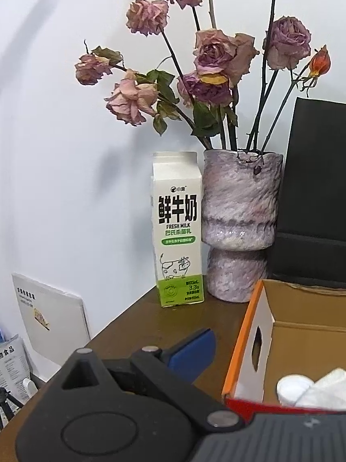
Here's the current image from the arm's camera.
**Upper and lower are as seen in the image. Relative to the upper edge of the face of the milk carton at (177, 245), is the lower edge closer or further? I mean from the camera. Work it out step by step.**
Normal (right, down, forward): [0.13, 0.24, -0.96]
Result: further

